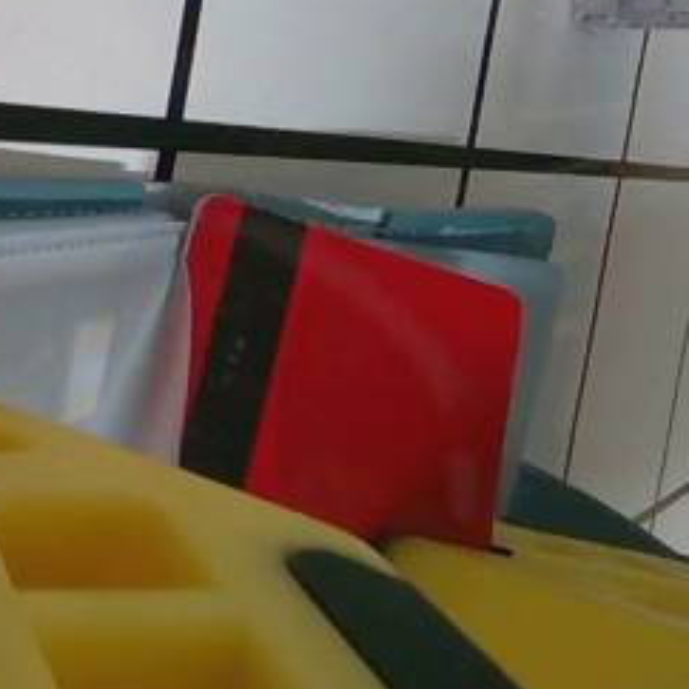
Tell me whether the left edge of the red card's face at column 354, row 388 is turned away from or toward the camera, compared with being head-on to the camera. Toward
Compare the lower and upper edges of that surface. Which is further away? Lower
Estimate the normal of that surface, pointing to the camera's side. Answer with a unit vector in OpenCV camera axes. (0.55, 0.32, -0.77)
